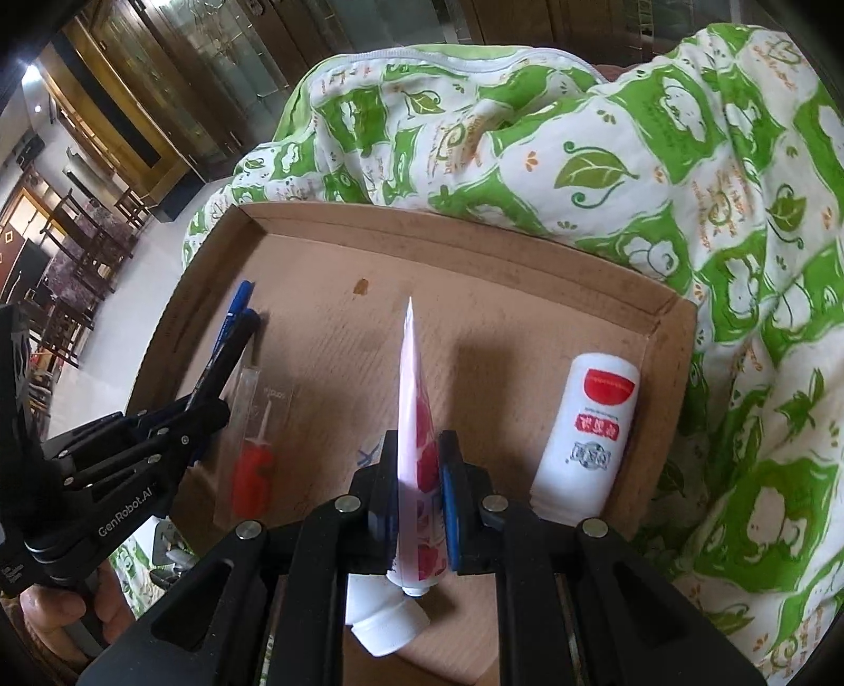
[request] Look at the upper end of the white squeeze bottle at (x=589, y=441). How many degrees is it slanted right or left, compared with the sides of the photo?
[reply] Right by 16°.
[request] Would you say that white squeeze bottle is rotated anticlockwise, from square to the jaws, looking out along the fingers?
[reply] No.
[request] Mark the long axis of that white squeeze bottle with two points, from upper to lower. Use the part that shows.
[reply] (x=609, y=355) and (x=560, y=524)
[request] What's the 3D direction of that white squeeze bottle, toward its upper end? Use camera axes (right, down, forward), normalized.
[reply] (0.34, -0.92, 0.22)
